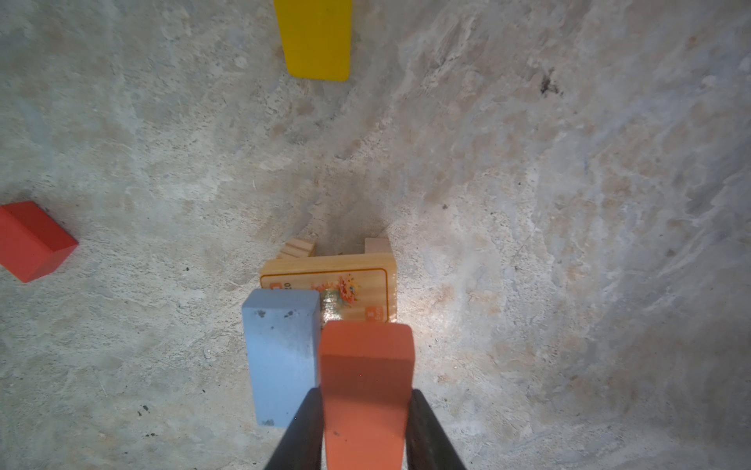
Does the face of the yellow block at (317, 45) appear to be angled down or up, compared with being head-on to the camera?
Down
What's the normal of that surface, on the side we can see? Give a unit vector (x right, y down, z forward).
x=-0.02, y=0.88, z=-0.47
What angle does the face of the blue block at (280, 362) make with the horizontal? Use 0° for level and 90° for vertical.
1°
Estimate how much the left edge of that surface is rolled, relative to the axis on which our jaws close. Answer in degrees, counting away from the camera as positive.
2
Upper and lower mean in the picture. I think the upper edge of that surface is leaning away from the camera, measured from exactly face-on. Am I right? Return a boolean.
False
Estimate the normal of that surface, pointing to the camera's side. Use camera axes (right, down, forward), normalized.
x=0.03, y=0.29, z=-0.96
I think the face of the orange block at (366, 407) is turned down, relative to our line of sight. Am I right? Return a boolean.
True
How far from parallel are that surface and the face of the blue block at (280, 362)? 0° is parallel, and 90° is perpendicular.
4°
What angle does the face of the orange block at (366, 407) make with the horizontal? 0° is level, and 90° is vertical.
5°
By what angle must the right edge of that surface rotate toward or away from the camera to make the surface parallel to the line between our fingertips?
Turn it away from the camera by 5°
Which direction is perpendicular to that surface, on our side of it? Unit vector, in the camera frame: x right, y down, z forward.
x=-0.03, y=0.34, z=-0.94
